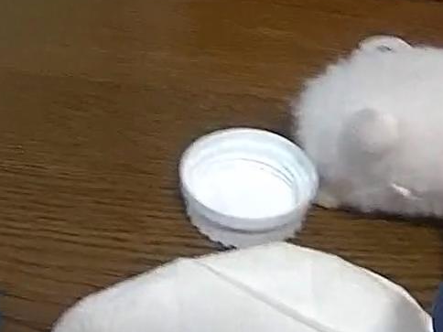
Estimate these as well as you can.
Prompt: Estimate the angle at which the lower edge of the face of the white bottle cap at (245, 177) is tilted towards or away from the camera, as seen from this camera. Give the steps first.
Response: Normal (right, down, forward): (0.02, -0.74, -0.67)
Result: Towards the camera by 47°

